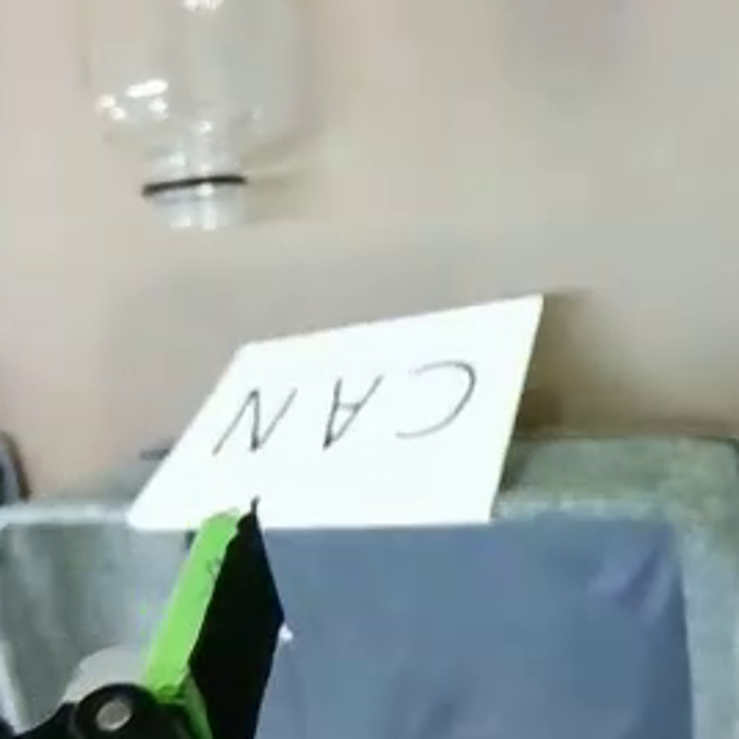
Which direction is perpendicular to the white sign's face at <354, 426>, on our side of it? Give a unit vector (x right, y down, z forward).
(-0.37, -0.80, -0.47)

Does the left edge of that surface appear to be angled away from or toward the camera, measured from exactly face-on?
away

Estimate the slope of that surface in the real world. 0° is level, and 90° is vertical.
62°

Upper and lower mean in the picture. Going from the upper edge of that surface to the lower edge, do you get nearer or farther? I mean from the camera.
nearer

